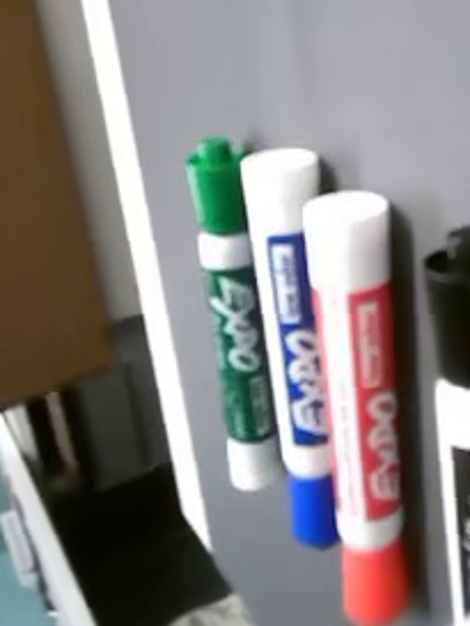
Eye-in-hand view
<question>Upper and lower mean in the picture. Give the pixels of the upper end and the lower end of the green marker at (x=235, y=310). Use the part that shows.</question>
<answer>(x=212, y=138) and (x=258, y=489)</answer>
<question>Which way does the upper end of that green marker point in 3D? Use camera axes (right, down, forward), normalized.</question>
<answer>[-0.13, -0.90, -0.41]</answer>
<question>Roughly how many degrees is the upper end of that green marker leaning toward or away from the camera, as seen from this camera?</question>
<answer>toward by 25 degrees</answer>
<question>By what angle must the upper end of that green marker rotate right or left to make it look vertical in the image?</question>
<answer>turn it right by 7 degrees</answer>
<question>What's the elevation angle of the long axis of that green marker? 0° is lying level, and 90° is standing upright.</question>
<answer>1 degree</answer>
